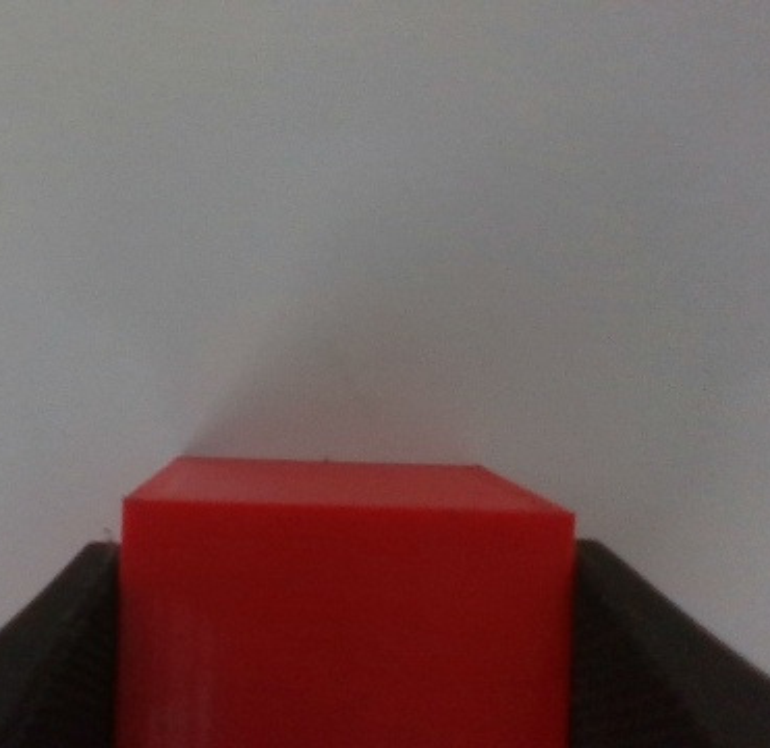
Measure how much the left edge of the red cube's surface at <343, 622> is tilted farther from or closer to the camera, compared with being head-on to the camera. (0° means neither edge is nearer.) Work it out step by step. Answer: Normal (right, down, forward): x=0.15, y=-0.10, z=-0.98
Result: closer by 6 degrees
